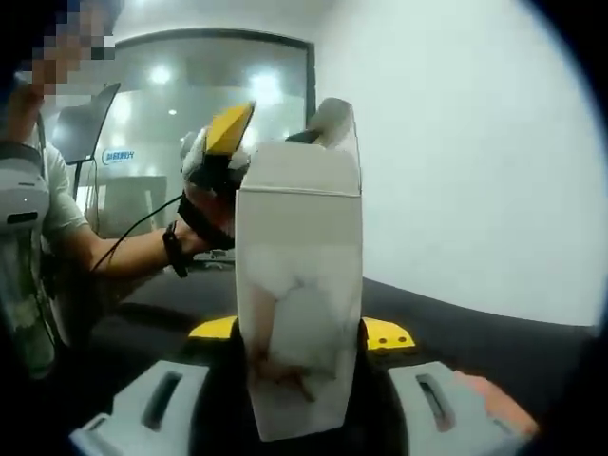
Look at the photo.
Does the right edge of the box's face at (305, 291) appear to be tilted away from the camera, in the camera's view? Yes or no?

yes

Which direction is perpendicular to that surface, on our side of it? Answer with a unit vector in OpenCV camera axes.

[0.14, -0.10, -0.98]

